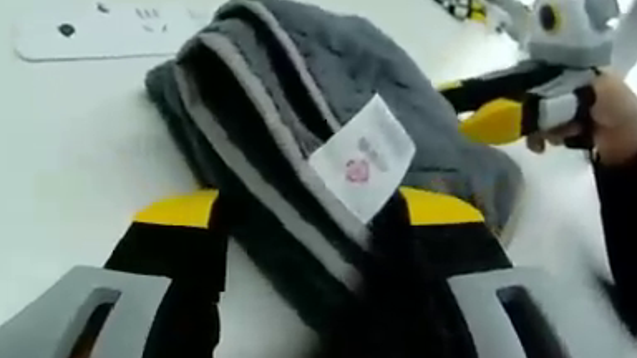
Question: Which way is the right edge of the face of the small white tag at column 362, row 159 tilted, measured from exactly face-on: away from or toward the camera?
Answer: Away from the camera

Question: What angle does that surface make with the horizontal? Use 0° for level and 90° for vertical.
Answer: 21°

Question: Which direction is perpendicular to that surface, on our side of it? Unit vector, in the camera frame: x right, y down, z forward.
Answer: x=0.54, y=-0.23, z=-0.81

